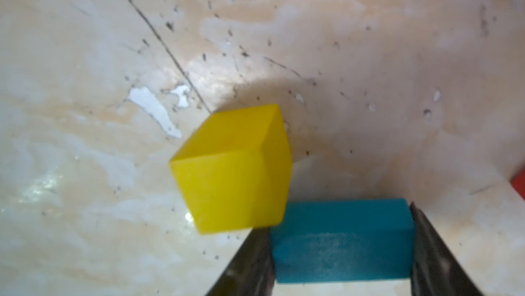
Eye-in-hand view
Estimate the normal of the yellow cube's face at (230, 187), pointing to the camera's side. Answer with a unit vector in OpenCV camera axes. [-0.23, 0.54, -0.81]
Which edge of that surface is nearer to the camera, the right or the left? Right.
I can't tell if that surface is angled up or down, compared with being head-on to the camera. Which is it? Down.
